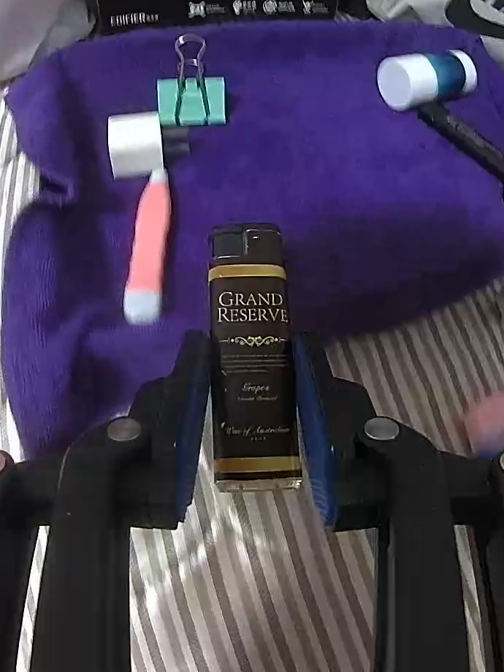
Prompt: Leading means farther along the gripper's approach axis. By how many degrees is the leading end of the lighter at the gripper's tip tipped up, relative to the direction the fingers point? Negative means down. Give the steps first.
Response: Ends: upper (246, 223); lower (259, 489)
Axis, lower to upper (right, down, forward): [-0.05, -0.96, 0.28]
Fingers: [-0.01, -0.48, 0.87]
Result: 45

